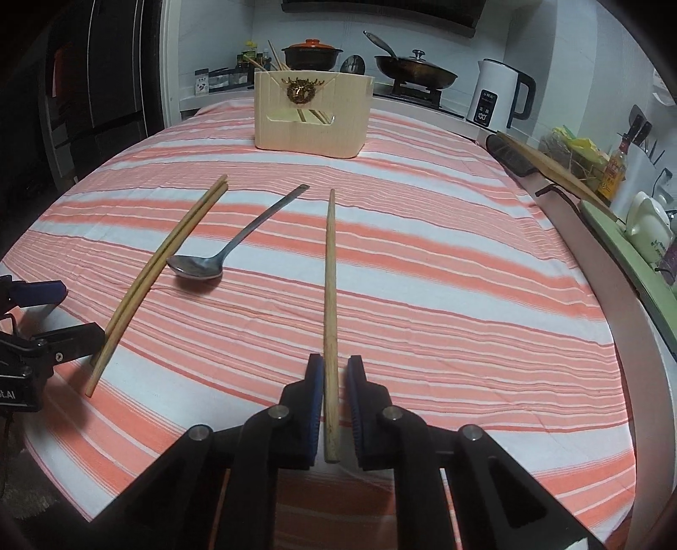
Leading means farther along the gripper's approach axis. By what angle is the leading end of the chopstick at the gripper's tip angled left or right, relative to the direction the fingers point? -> 1 deg left
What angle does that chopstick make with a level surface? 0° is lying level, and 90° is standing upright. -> 1 deg
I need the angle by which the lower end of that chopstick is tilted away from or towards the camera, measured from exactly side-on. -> 48 deg towards the camera
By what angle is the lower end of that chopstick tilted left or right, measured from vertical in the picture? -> 0 deg
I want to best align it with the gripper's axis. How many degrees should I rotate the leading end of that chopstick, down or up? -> Turn it 33 deg down
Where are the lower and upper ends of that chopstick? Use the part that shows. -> (331, 462) and (330, 188)
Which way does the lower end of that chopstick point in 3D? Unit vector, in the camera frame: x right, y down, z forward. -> (0.02, 0.70, -0.72)
